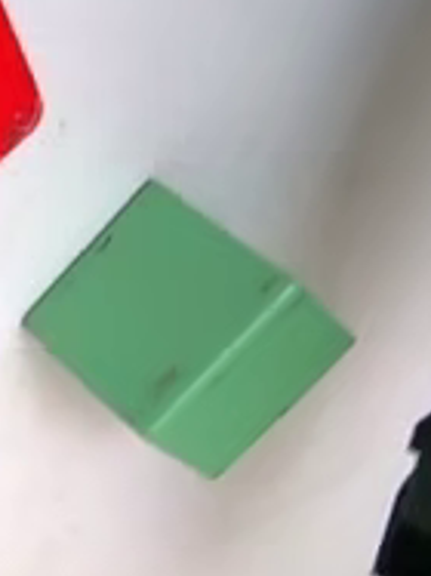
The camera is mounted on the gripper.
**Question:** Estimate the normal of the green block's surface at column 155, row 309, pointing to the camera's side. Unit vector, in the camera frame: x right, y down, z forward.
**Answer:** x=-0.32, y=-0.31, z=-0.89

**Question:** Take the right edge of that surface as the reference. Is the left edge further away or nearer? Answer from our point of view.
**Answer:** Further away

